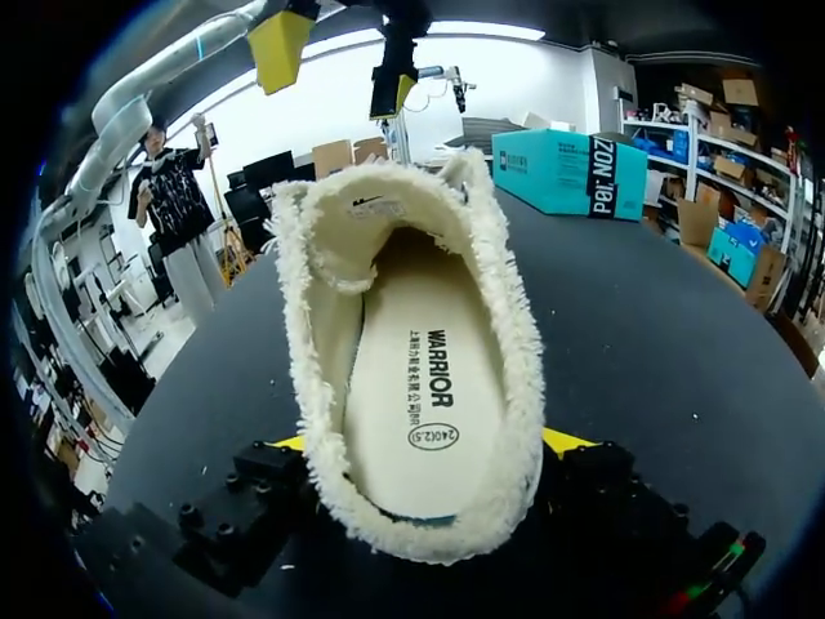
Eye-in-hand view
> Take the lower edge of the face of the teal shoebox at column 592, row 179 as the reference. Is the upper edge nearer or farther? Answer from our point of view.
nearer
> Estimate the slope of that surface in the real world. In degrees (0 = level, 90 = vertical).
89 degrees
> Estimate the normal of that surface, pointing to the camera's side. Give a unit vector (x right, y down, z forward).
x=-0.01, y=0.56, z=-0.83
